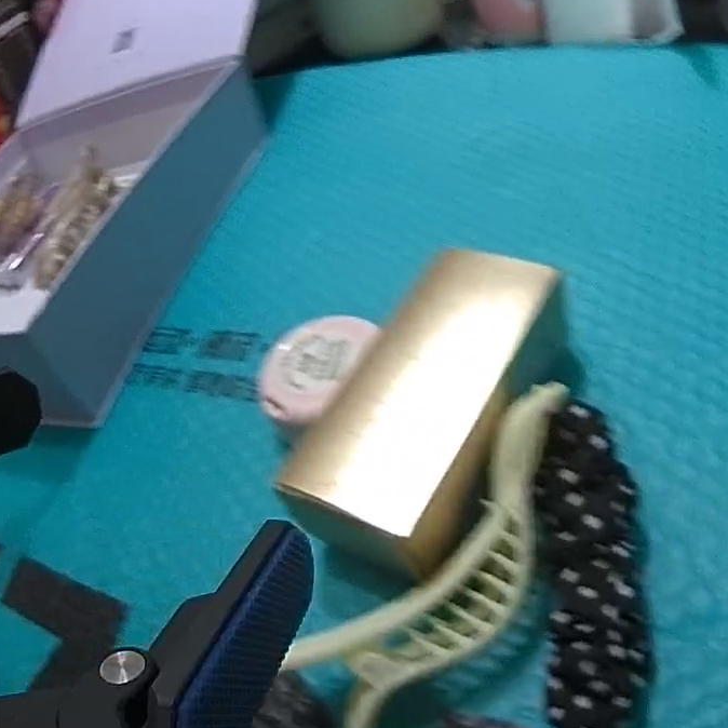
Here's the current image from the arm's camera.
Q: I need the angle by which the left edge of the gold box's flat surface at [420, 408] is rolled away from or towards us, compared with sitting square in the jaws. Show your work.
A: Normal (right, down, forward): x=-0.33, y=-0.64, z=-0.70
Line between the fingertips: x=0.97, y=0.01, z=-0.25
Result: away by 8 degrees
